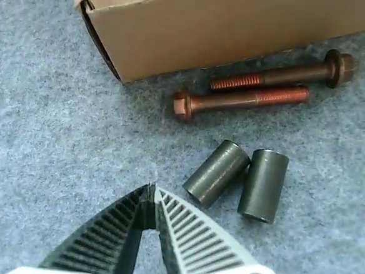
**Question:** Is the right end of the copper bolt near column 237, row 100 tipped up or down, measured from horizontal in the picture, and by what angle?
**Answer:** up by 5°

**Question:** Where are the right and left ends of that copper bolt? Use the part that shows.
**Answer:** column 309, row 93 and column 173, row 106

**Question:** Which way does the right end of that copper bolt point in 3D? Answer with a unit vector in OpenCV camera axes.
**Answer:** (0.99, -0.09, 0.06)

